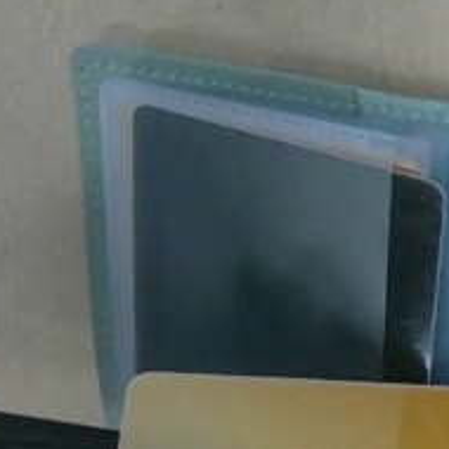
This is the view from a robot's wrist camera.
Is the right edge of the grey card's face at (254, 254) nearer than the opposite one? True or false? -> True
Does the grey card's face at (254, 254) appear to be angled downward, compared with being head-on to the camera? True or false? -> True
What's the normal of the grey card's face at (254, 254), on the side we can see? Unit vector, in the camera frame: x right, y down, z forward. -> [-0.75, 0.12, -0.65]
